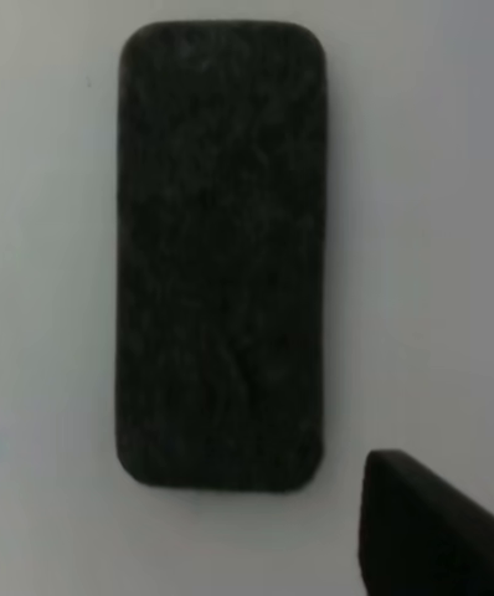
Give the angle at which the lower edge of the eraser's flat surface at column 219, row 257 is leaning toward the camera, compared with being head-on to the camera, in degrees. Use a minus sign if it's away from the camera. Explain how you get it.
Normal (right, down, forward): (0.16, 0.05, -0.99)
Result: 0
